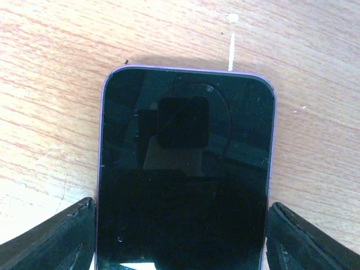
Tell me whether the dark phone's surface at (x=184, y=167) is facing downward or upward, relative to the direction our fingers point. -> upward
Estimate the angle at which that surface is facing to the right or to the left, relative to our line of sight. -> 4 deg to the right
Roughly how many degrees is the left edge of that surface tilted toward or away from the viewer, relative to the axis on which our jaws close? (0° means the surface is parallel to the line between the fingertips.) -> 4 deg toward the viewer
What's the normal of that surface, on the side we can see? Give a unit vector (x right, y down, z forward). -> [0.04, 0.04, -1.00]
